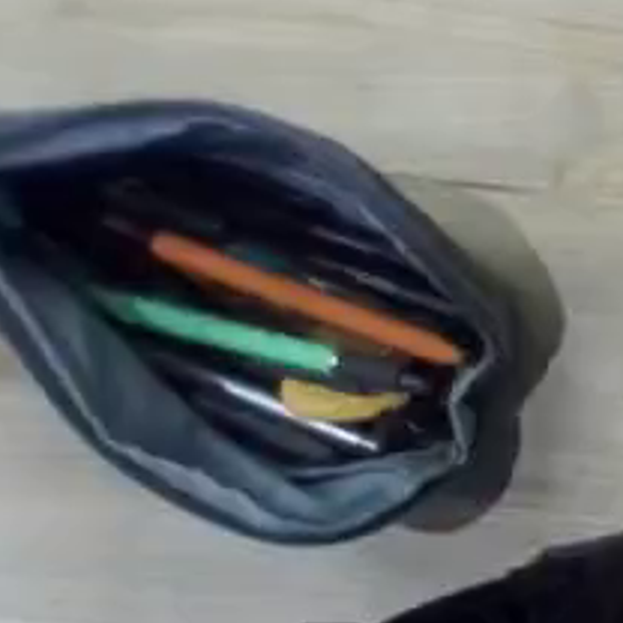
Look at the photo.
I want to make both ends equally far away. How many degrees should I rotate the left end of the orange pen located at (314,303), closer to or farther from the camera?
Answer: Turn it closer to the camera by 31 deg.
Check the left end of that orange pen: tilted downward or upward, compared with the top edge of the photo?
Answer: Upward.
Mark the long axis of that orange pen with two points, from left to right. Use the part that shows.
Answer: (144,240) and (463,359)
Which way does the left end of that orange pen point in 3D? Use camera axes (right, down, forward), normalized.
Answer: x=-0.81, y=-0.31, z=0.50
